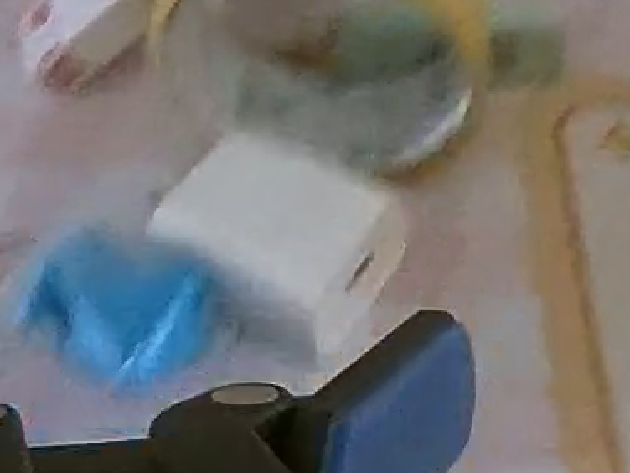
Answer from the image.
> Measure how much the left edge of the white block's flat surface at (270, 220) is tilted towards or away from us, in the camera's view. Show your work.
Normal (right, down, forward): (-0.05, -0.66, -0.75)
Result: 6 degrees away
